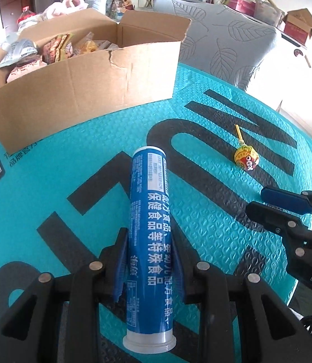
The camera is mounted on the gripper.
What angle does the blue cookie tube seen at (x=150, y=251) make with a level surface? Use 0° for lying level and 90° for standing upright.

1 deg

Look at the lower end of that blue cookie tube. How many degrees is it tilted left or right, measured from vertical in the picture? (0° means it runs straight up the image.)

Left by 1 deg

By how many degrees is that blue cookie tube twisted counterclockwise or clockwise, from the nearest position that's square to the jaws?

Clockwise by 1 deg

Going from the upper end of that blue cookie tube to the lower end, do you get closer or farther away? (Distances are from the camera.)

Closer

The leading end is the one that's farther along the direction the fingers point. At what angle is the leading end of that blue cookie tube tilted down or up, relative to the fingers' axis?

Up by 46 deg

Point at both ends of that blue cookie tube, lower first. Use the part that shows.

(x=148, y=353) and (x=151, y=146)

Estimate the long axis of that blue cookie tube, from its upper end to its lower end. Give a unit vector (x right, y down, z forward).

[0.01, 0.85, -0.52]

